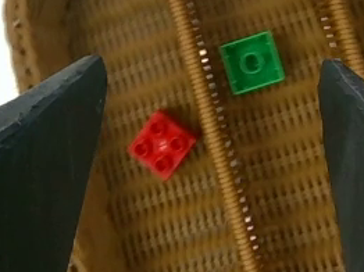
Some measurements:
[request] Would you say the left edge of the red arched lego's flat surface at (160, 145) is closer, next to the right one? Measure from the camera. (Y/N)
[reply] N
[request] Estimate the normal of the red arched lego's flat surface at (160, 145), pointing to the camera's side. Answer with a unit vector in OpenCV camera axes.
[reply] x=-0.22, y=0.07, z=-0.97
